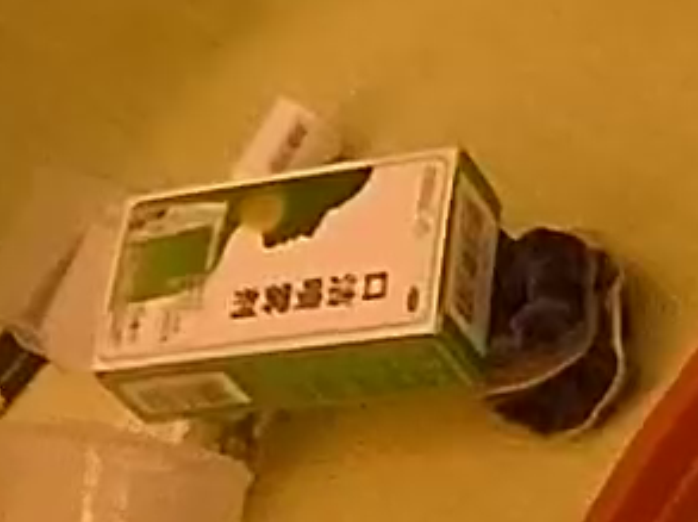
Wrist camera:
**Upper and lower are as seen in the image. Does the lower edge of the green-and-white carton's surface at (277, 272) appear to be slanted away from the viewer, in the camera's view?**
No.

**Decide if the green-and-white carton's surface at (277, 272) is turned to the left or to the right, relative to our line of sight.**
Left.

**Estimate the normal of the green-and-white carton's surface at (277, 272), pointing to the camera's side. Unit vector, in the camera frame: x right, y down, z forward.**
(-0.48, -0.53, -0.70)

